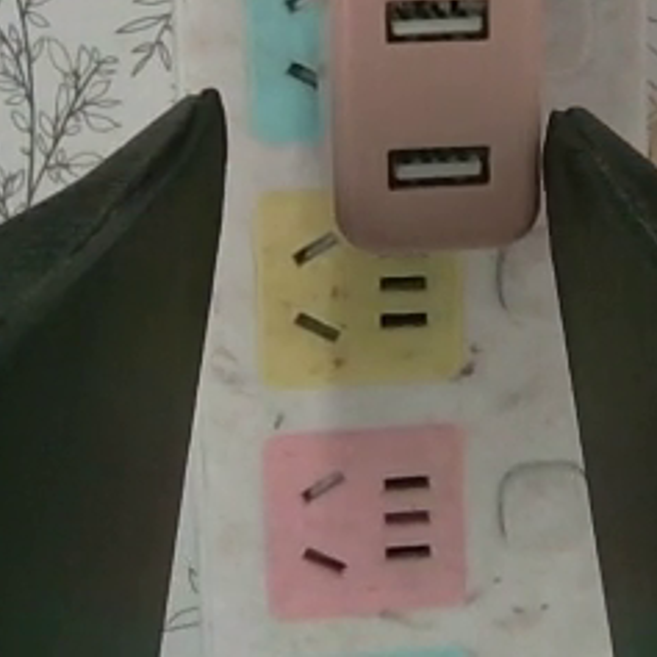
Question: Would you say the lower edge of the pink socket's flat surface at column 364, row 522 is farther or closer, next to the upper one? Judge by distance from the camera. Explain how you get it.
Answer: Normal (right, down, forward): x=0.04, y=0.40, z=-0.92
Result: farther

